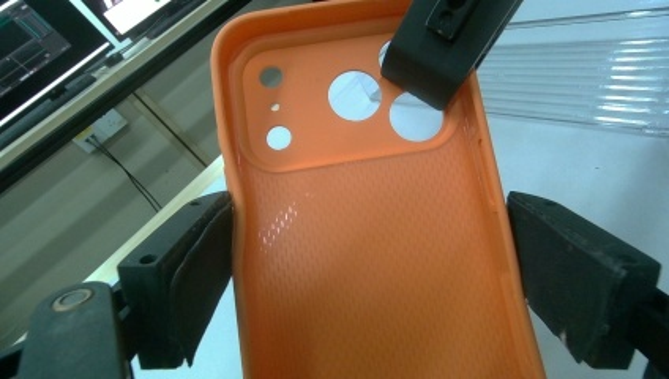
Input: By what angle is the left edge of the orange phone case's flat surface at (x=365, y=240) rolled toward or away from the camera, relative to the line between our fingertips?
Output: 1° away from the camera
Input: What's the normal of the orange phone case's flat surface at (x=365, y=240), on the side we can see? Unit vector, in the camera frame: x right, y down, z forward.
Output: (-0.02, -0.20, -0.98)
